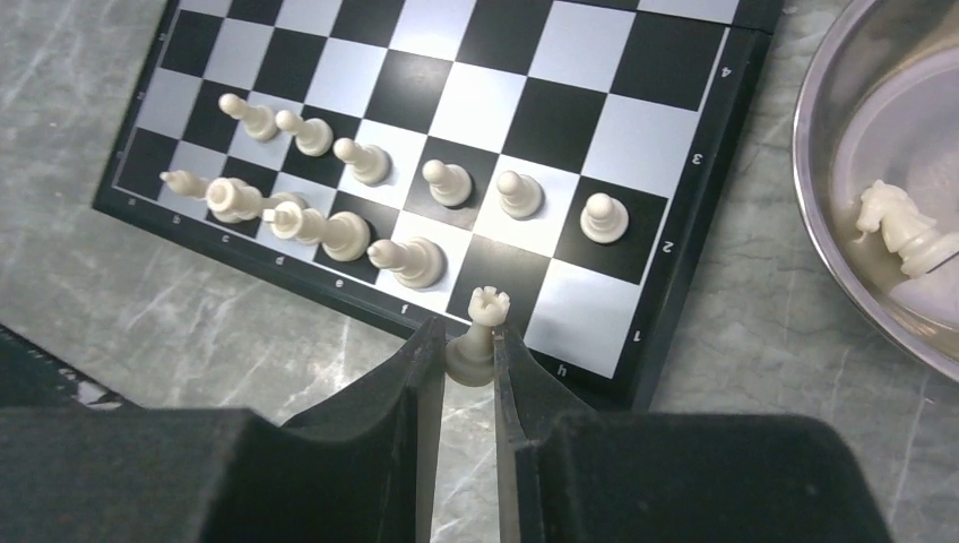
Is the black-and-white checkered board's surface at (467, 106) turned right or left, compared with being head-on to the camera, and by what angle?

20 degrees left.

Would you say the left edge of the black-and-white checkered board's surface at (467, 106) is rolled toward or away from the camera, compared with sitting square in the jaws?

Away.

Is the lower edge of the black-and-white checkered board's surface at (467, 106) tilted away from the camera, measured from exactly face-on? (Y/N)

N

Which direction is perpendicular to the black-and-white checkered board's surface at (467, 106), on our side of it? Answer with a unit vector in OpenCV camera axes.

(-0.30, -0.12, -0.95)

